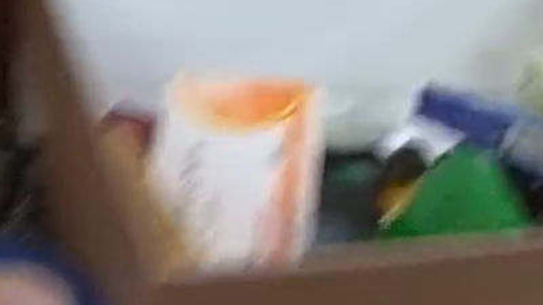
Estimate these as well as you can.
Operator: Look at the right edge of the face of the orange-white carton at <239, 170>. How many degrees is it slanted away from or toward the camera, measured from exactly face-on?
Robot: Toward by 1°
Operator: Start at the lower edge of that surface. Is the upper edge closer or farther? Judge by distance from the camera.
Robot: Farther
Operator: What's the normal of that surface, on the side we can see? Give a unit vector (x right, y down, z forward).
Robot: (0.01, -0.54, -0.84)
